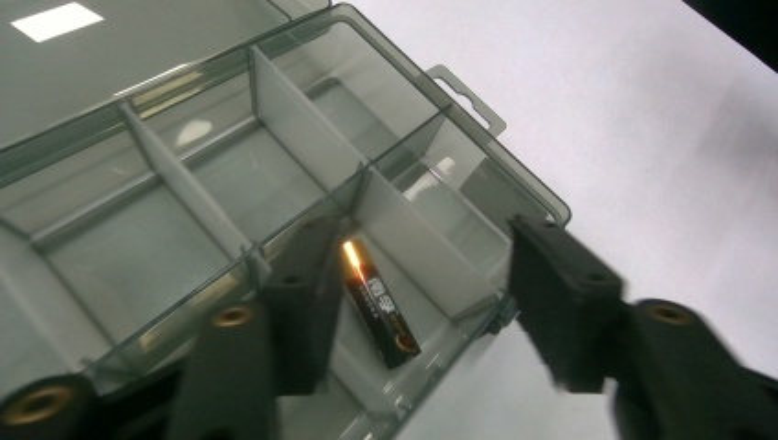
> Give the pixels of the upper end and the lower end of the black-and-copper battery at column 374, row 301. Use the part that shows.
column 344, row 243 and column 405, row 361
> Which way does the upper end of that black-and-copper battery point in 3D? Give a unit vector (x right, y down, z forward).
[-0.47, -0.85, 0.23]
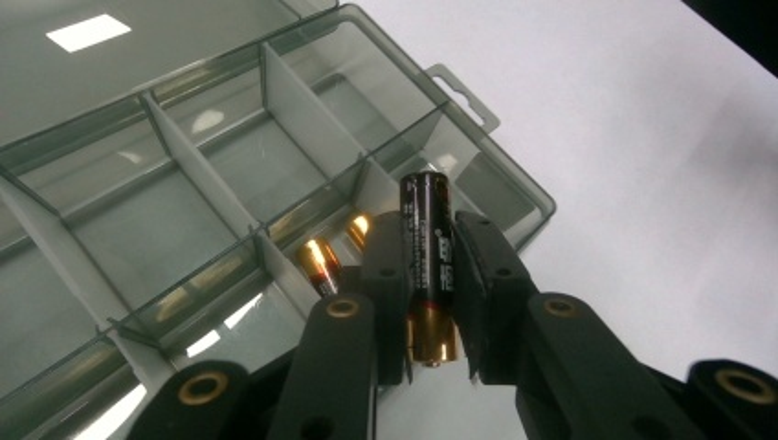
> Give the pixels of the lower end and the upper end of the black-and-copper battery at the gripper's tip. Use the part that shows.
column 433, row 365 and column 426, row 172
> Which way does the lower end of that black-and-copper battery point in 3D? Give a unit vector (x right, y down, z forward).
[0.02, 0.99, -0.17]
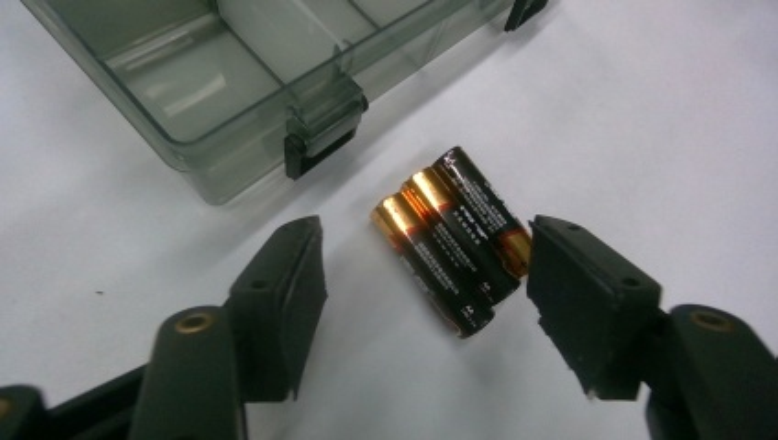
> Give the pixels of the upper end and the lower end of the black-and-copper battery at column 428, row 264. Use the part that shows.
column 382, row 200 and column 477, row 331
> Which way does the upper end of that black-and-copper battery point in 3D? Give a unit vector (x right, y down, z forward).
[-0.58, -0.81, 0.14]
